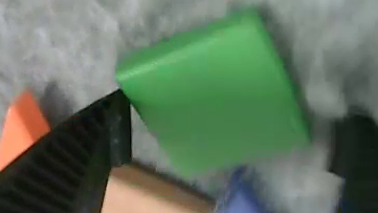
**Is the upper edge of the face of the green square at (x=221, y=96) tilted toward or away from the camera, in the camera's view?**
toward

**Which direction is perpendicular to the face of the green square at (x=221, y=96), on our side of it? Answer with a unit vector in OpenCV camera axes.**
x=-0.09, y=0.65, z=-0.76

